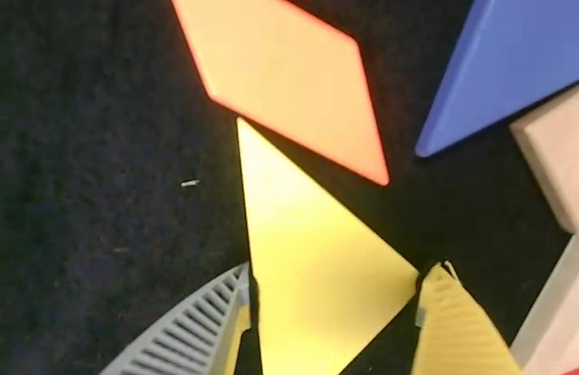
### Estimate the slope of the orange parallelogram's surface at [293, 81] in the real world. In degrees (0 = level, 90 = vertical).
1 degree

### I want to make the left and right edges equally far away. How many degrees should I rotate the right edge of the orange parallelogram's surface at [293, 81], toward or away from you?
turn it toward me by 3 degrees

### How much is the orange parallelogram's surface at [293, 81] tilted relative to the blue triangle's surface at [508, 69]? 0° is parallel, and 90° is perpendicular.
0 degrees

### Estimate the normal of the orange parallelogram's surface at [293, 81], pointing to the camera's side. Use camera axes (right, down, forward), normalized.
[0.04, 0.30, -0.95]

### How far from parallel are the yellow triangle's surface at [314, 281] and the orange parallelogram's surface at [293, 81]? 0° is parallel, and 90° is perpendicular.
3 degrees

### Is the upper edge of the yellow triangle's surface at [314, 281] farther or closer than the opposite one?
closer

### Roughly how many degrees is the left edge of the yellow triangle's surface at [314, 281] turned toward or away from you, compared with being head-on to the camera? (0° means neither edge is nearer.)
toward me by 5 degrees

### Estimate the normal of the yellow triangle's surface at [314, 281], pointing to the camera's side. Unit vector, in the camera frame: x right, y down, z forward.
[0.02, 0.26, -0.97]

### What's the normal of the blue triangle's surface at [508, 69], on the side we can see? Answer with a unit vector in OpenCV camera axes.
[0.03, 0.30, -0.95]

